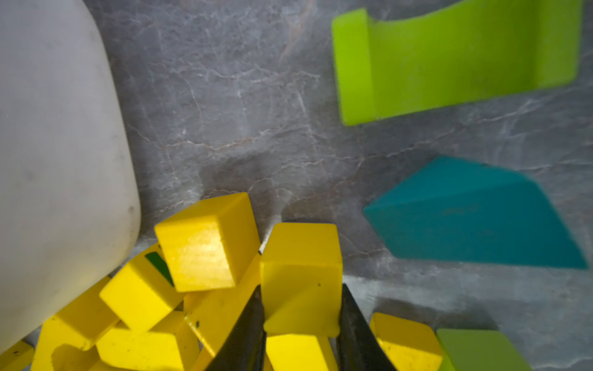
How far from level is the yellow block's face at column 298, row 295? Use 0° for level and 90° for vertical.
7 deg
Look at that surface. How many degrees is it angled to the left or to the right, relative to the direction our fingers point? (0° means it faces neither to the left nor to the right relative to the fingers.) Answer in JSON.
{"direction": "left", "degrees": 2}
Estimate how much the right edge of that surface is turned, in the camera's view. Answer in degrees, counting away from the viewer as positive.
-3
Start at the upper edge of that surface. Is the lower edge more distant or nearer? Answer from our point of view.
More distant
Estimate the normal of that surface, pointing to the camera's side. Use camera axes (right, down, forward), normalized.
(-0.05, 0.24, -0.97)
